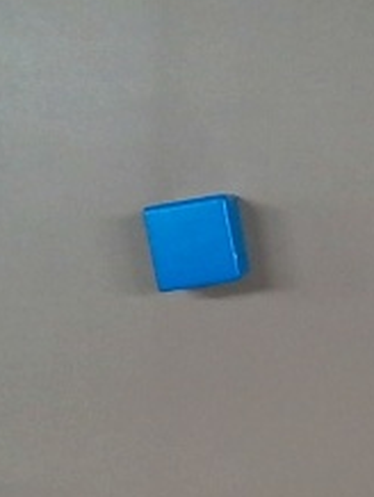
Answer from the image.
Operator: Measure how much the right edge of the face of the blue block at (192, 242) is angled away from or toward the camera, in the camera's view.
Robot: toward by 15 degrees
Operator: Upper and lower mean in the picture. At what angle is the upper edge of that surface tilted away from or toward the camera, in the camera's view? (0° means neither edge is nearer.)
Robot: toward by 4 degrees
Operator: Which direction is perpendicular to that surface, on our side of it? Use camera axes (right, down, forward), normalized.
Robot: x=-0.27, y=0.07, z=-0.96
